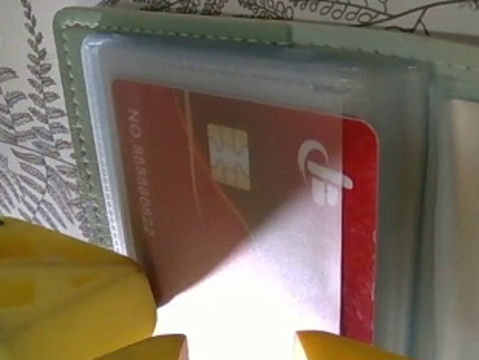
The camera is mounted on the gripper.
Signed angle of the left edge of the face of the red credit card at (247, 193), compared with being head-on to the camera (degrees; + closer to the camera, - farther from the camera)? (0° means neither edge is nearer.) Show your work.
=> Normal (right, down, forward): [-0.60, 0.37, -0.71]
Result: -40
